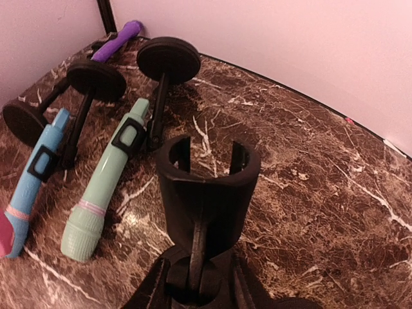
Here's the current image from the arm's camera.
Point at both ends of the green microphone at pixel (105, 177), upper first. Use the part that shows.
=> (146, 99) and (72, 258)
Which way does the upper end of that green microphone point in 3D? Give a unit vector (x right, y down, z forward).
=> (0.28, -0.85, 0.46)
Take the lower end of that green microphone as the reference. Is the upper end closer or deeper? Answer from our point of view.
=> Deeper
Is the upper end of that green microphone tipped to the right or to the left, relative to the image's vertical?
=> Right
